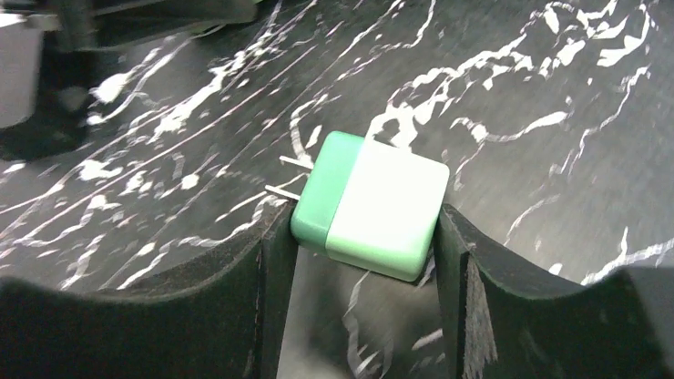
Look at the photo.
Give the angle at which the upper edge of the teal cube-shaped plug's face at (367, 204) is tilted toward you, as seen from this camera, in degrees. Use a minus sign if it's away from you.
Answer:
-16
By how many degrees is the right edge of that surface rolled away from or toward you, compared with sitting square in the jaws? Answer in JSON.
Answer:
{"direction": "away", "degrees": 1}
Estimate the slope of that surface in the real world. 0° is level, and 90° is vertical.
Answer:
10 degrees
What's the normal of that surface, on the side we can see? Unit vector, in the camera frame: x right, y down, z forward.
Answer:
(-0.09, -0.32, -0.94)
